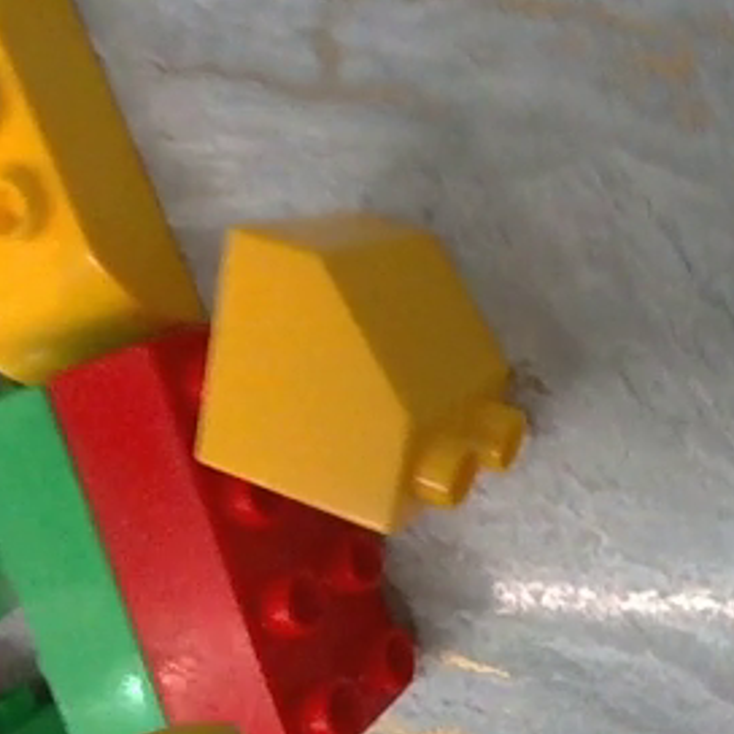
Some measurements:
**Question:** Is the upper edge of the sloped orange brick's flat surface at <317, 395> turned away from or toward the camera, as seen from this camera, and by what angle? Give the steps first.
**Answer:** Normal (right, down, forward): [-0.47, 0.18, -0.86]
Result: 14° toward.

